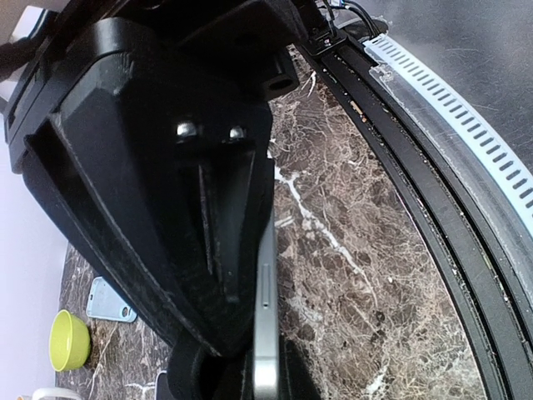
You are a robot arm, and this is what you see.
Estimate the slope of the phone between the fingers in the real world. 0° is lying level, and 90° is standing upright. 18°
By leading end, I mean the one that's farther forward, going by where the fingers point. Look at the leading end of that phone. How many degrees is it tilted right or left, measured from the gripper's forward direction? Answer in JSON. {"direction": "right", "degrees": 1}
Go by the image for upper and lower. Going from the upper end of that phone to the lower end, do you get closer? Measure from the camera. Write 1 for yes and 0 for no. 1
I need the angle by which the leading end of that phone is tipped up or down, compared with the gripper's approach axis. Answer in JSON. {"direction": "up", "degrees": 15}
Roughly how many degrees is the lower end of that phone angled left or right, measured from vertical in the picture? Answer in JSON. {"direction": "left", "degrees": 1}
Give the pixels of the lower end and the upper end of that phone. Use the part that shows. [264, 399] and [267, 207]
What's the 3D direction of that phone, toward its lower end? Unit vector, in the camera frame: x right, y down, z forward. (0.00, 0.62, -0.78)
